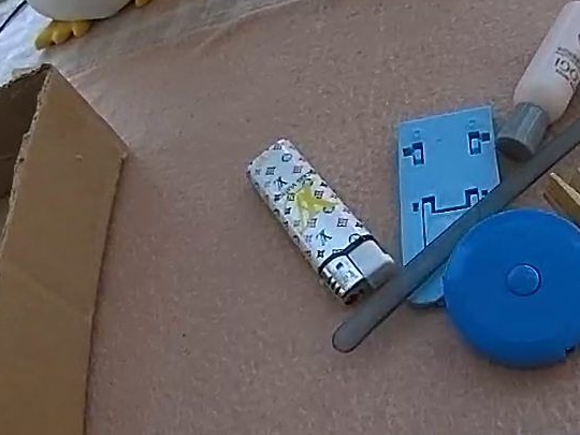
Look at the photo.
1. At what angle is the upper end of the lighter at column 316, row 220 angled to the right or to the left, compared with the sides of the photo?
36 deg left
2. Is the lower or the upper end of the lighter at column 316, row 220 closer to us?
Lower
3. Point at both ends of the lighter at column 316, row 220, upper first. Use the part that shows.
column 265, row 149 and column 369, row 290
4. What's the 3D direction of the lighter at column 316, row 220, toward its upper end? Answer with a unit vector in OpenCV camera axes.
x=-0.43, y=-0.60, z=0.67
